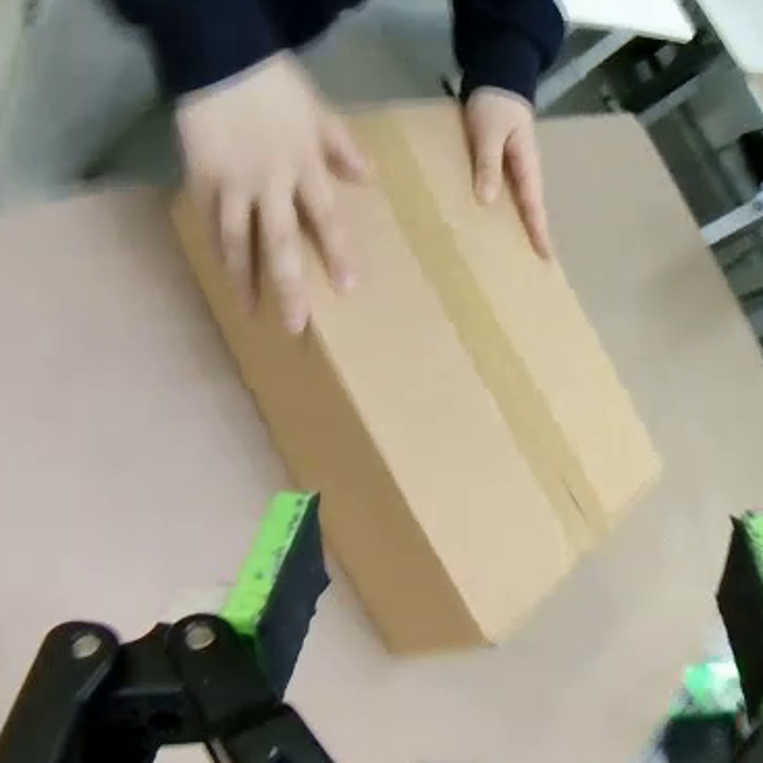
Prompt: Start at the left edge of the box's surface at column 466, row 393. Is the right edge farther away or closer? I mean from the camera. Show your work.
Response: Normal (right, down, forward): [0.54, -0.33, -0.77]
Result: farther away

